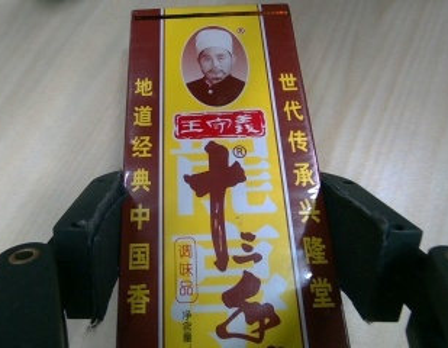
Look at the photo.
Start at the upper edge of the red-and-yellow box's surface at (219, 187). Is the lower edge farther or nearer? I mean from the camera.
Nearer.
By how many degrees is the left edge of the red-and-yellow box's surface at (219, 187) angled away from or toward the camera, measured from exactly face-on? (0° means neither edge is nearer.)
Toward by 2°.
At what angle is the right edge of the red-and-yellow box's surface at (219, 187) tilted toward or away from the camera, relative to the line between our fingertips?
Toward by 3°.
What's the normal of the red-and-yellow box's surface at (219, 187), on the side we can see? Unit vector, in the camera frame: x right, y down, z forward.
(0.04, -0.34, -0.94)
